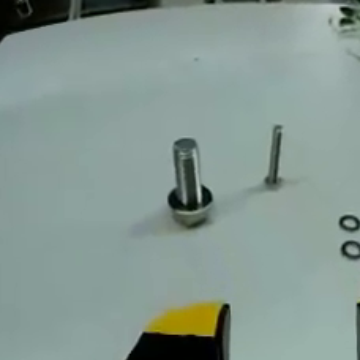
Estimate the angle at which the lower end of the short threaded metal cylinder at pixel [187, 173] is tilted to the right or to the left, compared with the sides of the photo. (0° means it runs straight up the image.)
5° right

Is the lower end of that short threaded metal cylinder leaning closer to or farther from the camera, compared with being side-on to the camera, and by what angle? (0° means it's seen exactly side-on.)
34° farther

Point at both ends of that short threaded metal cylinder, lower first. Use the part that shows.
[190, 208] and [184, 138]

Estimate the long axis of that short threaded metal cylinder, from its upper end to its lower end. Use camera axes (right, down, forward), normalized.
(0.09, 0.82, 0.57)

